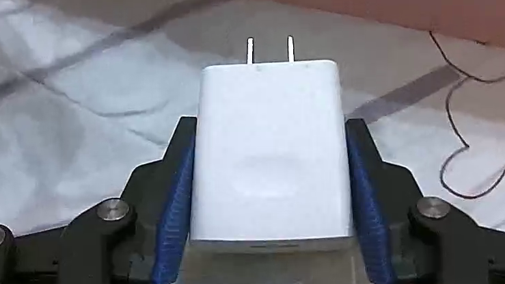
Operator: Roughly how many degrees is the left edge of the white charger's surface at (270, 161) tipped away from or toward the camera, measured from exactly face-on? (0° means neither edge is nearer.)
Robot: away by 4 degrees
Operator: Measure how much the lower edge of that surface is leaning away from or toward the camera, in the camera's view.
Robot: toward by 19 degrees
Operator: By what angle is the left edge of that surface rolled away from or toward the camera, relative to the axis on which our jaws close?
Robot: away by 4 degrees
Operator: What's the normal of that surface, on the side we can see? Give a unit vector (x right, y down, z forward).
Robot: [-0.10, -0.37, -0.92]
